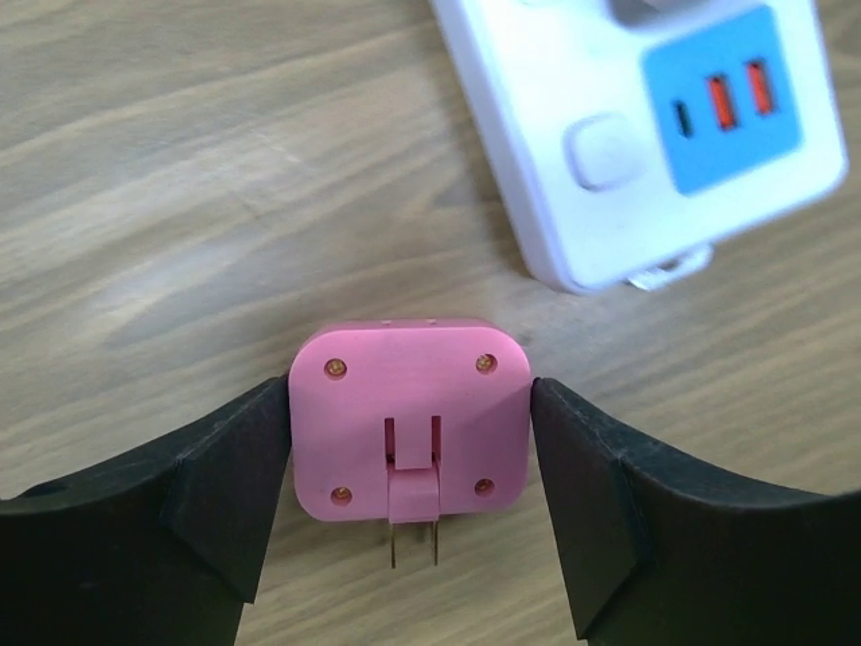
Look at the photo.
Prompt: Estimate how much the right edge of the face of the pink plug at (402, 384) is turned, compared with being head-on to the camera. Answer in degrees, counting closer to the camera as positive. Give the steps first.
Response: Normal (right, down, forward): (0.08, 0.22, -0.97)
Result: -2

